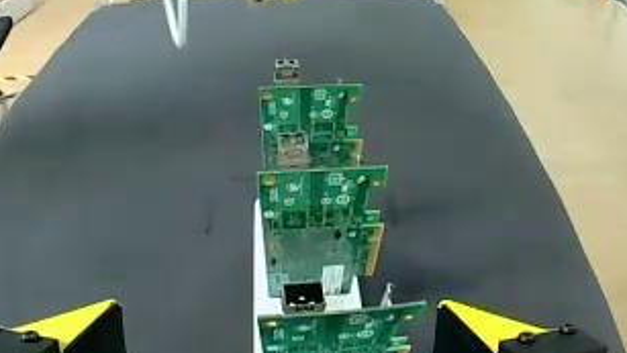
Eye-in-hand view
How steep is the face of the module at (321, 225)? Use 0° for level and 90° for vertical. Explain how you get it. Normal (right, down, forward): [0.00, 0.65, -0.76]
Up: [0.01, -0.71, -0.71]
Result: 86 deg
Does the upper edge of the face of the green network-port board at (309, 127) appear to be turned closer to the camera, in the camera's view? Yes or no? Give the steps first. Normal (right, down, forward): [0.06, 0.69, -0.72]
Result: yes
